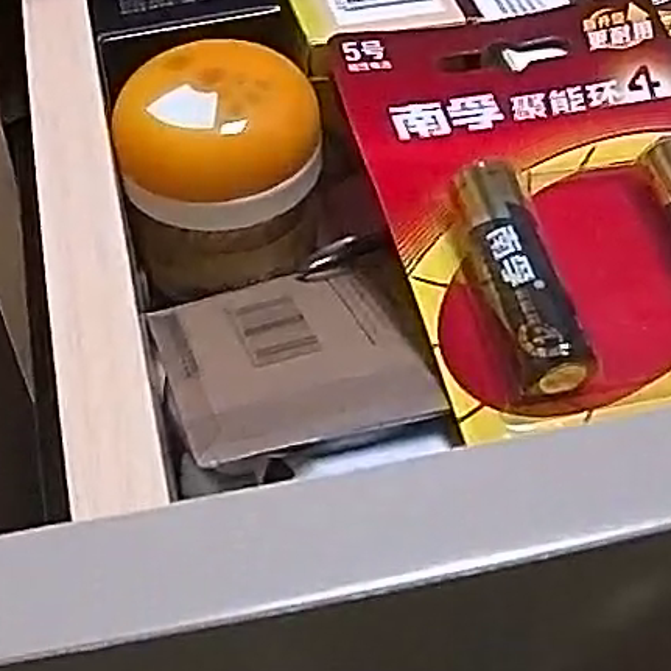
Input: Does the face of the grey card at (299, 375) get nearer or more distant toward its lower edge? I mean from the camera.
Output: Nearer
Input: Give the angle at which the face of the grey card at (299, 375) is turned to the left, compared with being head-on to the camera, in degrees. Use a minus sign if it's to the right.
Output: 6
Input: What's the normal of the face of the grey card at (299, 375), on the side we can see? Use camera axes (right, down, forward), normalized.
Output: x=-0.06, y=-0.68, z=-0.73
